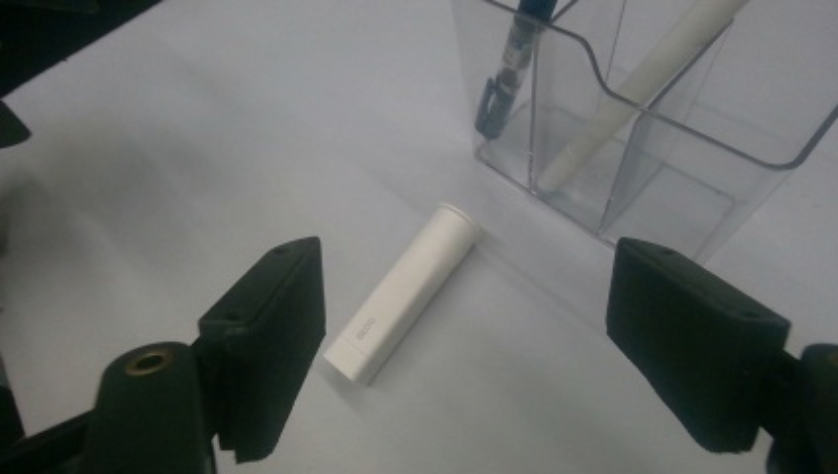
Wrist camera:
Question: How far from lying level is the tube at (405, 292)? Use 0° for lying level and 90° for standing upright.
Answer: 3°

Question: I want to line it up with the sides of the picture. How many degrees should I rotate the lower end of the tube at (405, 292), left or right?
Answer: turn it right by 38°

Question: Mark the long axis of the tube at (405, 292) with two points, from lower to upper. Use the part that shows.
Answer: (342, 374) and (465, 214)

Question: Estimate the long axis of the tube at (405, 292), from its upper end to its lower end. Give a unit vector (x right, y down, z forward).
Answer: (-0.60, 0.76, -0.24)

